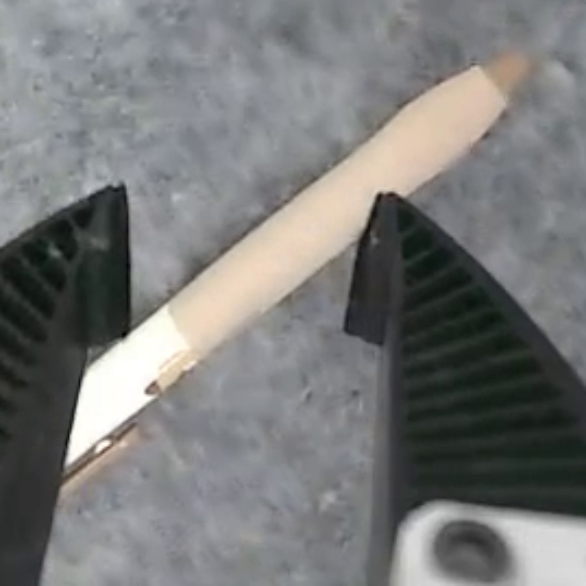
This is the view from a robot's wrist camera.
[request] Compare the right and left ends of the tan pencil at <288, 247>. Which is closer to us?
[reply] the right end
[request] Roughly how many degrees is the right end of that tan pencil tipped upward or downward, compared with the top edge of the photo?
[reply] 39° upward
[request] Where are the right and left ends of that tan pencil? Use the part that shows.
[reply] <524, 55> and <42, 448>
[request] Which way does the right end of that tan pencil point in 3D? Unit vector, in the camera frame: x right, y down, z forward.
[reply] (0.75, -0.58, -0.32)
